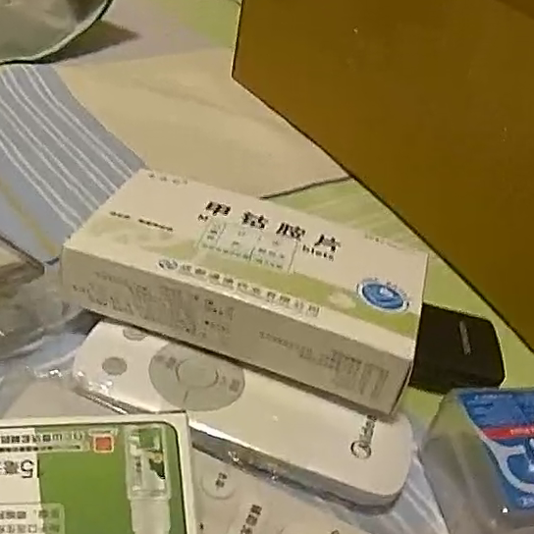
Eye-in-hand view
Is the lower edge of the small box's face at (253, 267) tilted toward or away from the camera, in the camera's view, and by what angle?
56 degrees toward
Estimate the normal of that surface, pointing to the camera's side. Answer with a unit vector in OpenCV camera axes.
x=0.19, y=-0.82, z=-0.54
